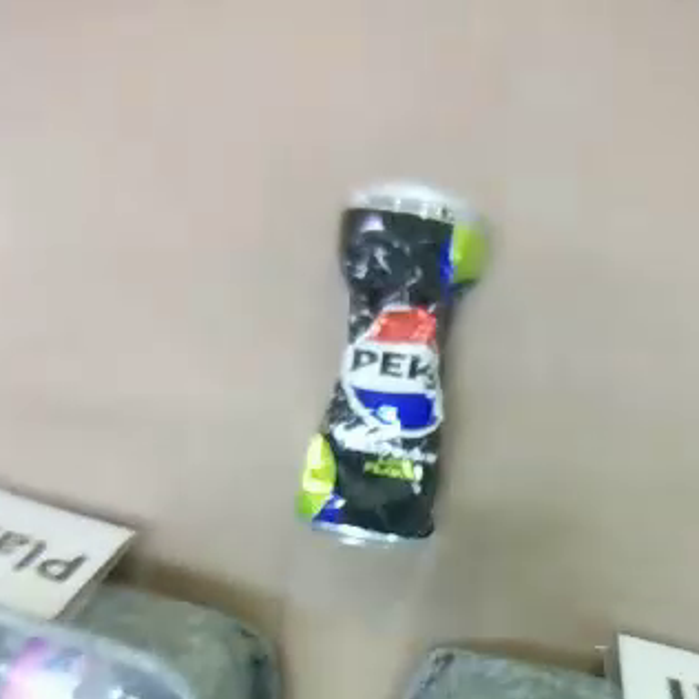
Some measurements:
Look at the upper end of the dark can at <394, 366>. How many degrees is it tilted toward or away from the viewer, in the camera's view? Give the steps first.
Ends: upper <422, 184>; lower <367, 548>
Axis, lower to upper (right, down, forward): [0.14, -0.99, 0.02]
Result: Away from the viewer by 1 degree
